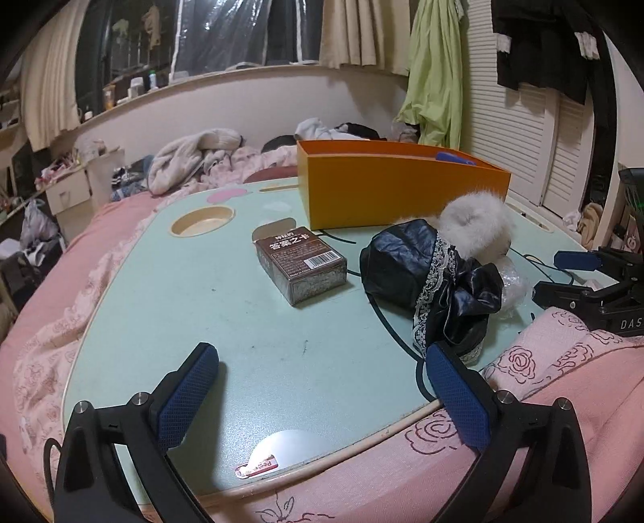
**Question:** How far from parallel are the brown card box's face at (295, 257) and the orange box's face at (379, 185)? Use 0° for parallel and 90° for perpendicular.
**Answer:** 88°

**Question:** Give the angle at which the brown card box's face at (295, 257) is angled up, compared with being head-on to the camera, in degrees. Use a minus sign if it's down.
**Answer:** 53

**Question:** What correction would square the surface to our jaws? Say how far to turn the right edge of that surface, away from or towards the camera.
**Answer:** turn it 3° away from the camera

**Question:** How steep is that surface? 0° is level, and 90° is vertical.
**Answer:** 4°

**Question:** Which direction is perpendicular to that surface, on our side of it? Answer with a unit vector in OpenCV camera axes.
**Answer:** x=-0.04, y=-0.79, z=-0.62

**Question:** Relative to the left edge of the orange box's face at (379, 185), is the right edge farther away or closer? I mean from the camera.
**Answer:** farther away

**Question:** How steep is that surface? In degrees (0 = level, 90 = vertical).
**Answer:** 88°

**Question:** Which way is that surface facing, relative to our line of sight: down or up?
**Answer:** down

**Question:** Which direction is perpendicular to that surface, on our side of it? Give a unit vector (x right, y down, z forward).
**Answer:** x=0.15, y=0.58, z=-0.80

